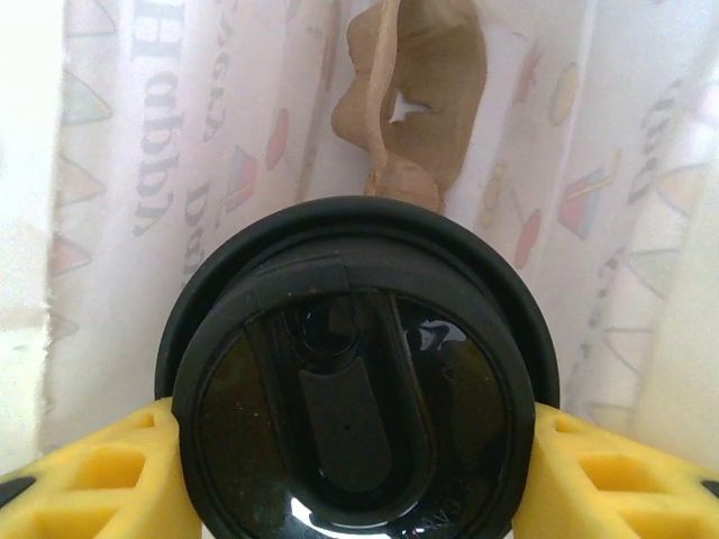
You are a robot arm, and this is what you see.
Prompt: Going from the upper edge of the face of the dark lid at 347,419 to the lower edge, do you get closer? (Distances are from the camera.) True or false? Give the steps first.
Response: Normal (right, down, forward): x=-0.01, y=0.10, z=-0.99
Result: False.

